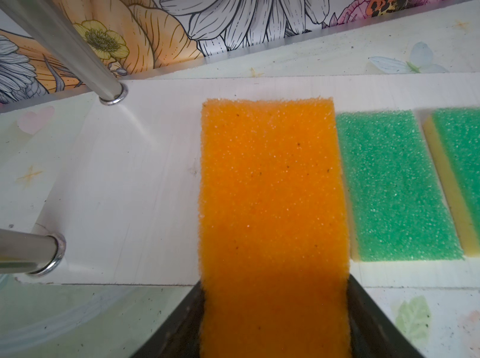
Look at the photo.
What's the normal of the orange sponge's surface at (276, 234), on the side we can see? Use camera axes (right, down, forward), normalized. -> (-0.11, -0.22, -0.97)
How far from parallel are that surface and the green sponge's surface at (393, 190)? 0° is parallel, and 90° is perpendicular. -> 12 deg
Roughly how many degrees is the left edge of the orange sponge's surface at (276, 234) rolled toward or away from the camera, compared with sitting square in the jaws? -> toward the camera by 3 deg
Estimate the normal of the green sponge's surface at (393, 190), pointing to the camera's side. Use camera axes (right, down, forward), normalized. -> (-0.20, -0.39, -0.90)
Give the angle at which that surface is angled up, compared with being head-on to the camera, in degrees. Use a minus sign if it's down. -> 23
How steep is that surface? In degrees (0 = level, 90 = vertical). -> 0 deg
